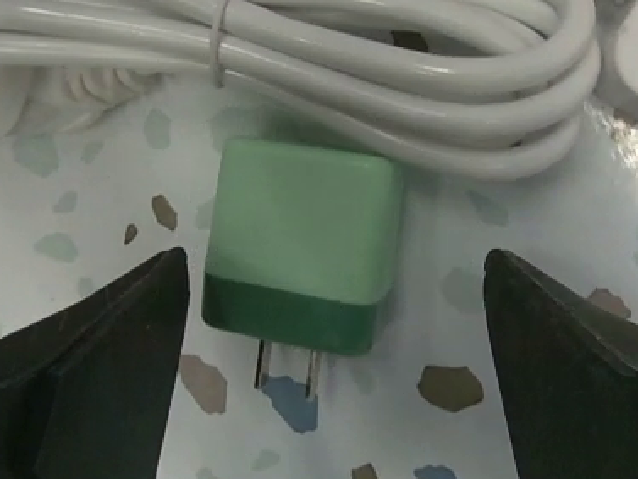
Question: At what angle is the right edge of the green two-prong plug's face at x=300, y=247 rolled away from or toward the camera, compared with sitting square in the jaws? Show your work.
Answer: Normal (right, down, forward): x=-0.26, y=0.10, z=-0.96
Line between the fingertips: x=1.00, y=0.00, z=-0.03
Result: 13 deg toward the camera

